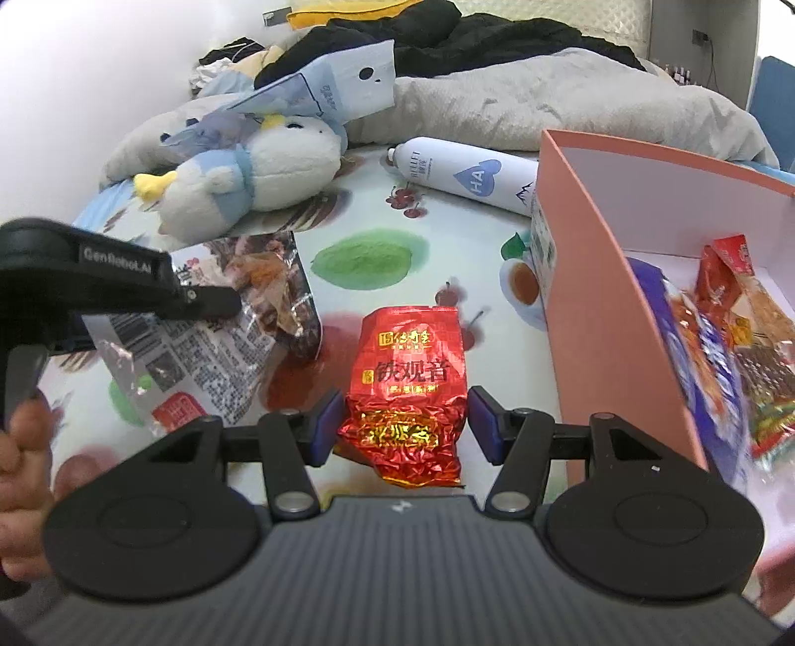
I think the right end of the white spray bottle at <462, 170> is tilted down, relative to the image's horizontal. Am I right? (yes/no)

Yes

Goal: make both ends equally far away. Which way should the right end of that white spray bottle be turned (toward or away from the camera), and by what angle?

Turn it away from the camera by 27°

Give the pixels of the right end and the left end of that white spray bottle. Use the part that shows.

<535, 192> and <387, 152>

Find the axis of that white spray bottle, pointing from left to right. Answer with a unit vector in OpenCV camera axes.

(0.79, 0.42, -0.45)

